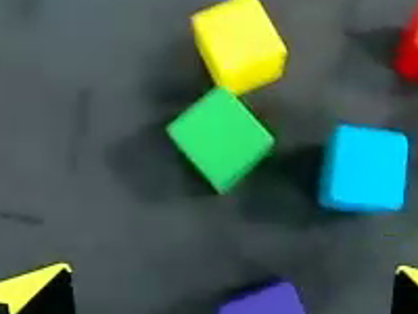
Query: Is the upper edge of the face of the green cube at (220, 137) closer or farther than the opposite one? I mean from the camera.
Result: farther
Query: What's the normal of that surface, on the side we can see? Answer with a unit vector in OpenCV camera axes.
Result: x=-0.05, y=-0.22, z=-0.97
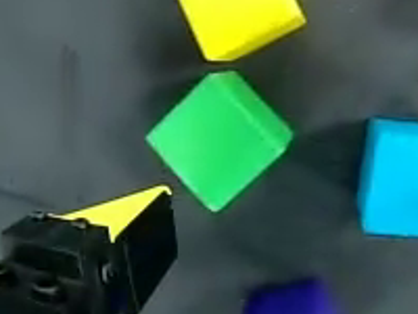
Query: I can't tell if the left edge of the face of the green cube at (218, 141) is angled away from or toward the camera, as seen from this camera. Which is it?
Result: away
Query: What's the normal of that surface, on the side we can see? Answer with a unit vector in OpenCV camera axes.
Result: x=-0.27, y=0.19, z=-0.94
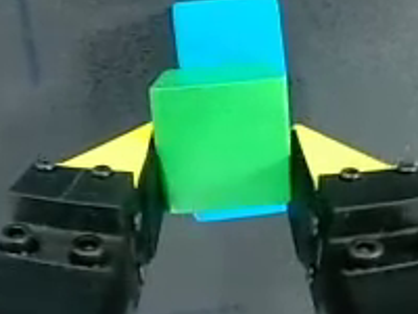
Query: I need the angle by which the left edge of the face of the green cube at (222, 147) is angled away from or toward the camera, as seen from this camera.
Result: 2 degrees toward
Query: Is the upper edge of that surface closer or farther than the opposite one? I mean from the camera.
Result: closer
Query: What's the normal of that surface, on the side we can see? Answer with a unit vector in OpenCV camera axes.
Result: x=0.01, y=0.25, z=-0.97
